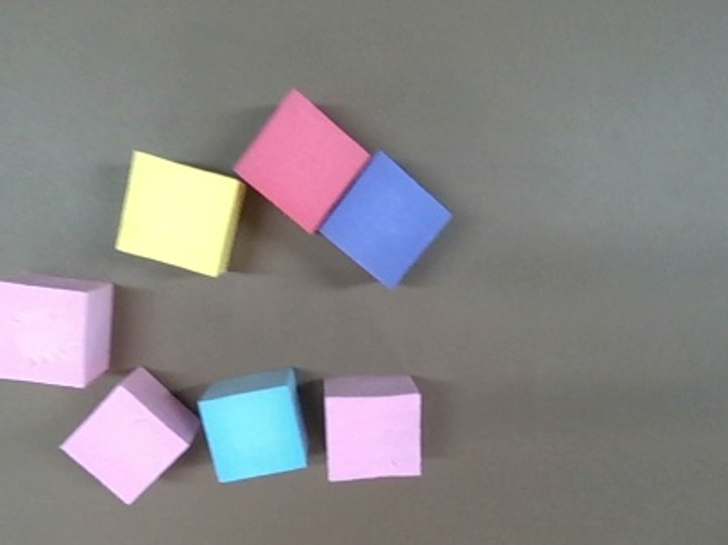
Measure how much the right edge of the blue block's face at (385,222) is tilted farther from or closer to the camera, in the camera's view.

Farther by 5°.

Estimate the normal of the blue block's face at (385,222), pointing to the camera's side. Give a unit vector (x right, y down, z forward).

x=0.06, y=0.08, z=-1.00

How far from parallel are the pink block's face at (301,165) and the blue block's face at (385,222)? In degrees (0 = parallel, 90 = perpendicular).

1°.

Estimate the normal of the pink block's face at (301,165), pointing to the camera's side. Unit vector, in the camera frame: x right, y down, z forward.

x=0.07, y=0.07, z=-1.00

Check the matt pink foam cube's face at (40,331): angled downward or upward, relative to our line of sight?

Down.

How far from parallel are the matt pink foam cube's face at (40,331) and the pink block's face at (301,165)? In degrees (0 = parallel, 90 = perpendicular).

1°.

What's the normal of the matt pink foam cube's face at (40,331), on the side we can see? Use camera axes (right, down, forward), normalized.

x=0.08, y=0.07, z=-0.99

